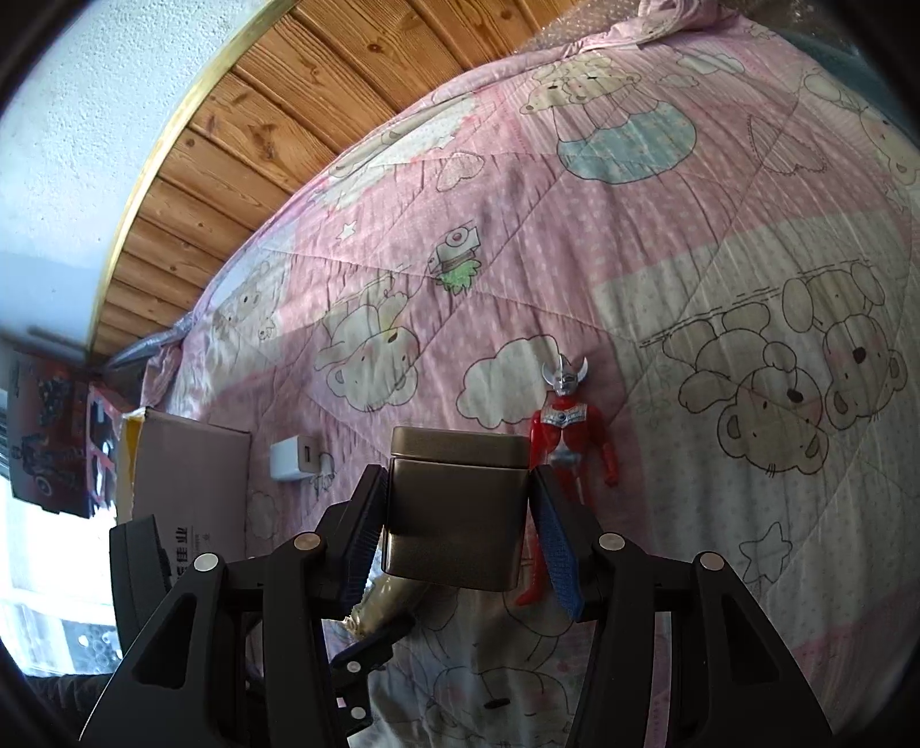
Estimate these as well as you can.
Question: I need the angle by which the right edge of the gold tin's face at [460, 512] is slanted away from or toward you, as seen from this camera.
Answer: toward by 7 deg

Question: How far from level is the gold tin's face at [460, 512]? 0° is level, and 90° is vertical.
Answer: 24 deg

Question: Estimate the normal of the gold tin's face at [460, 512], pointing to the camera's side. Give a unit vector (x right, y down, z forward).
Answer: x=-0.11, y=-0.18, z=-0.98

